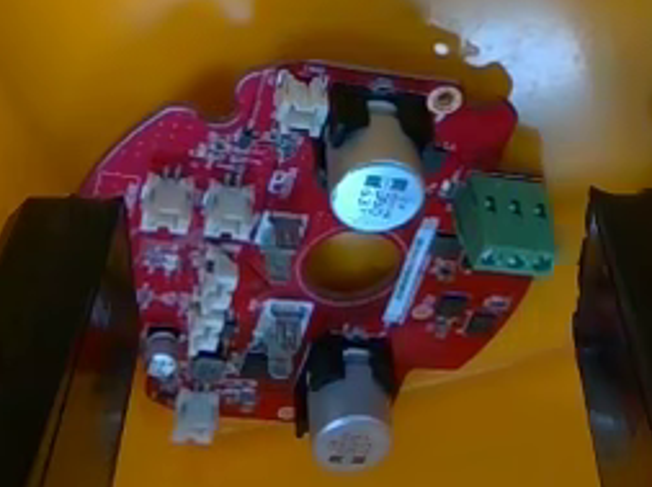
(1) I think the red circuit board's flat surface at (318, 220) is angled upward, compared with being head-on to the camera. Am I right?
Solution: nope
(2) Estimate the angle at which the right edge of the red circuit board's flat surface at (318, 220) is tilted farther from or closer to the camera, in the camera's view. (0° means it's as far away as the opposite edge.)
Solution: 7 degrees farther from the camera
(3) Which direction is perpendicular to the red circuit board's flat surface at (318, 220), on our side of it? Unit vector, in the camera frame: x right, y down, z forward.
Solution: (0.09, 0.72, -0.68)
